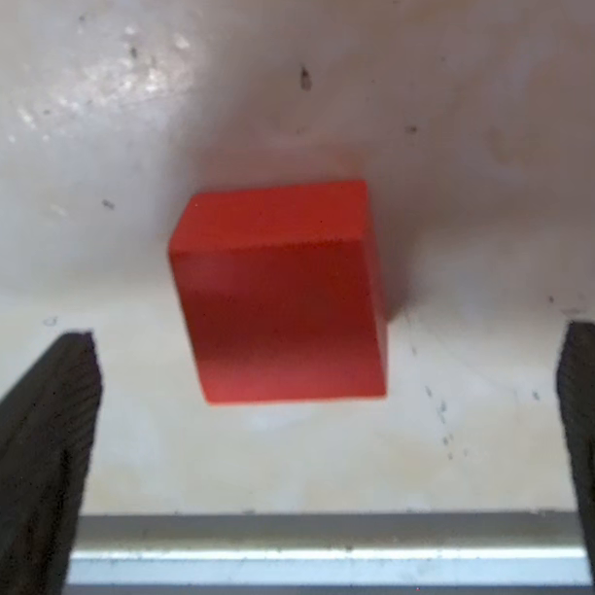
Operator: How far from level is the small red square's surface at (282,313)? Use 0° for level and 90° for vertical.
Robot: 1 degree
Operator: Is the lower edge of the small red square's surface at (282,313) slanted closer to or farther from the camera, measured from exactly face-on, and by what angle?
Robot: Farther by 42 degrees
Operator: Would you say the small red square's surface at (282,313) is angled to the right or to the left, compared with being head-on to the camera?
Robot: Left
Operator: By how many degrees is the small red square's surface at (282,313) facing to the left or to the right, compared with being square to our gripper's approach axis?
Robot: Left by 7 degrees
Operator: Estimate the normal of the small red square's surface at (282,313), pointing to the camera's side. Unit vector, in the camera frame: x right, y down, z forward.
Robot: (-0.15, 0.64, -0.75)
